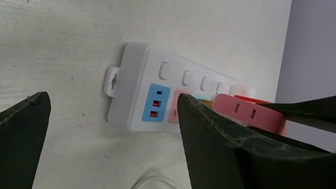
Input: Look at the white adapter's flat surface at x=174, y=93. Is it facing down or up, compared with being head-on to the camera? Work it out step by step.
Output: Normal (right, down, forward): [0.81, 0.21, -0.55]
Result: down
